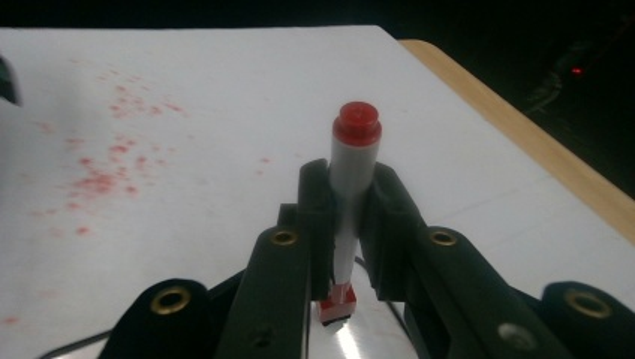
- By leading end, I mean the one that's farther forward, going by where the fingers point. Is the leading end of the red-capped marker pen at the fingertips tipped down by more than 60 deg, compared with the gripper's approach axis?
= Yes
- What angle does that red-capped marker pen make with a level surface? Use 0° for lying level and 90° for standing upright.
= 75 deg
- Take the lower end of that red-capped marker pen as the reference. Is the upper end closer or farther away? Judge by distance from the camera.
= Closer
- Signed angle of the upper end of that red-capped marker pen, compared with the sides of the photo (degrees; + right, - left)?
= 4
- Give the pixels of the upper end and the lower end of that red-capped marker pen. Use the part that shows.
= (357, 101) and (340, 326)
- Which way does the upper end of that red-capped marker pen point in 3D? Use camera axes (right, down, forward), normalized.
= (-0.01, -0.78, -0.62)
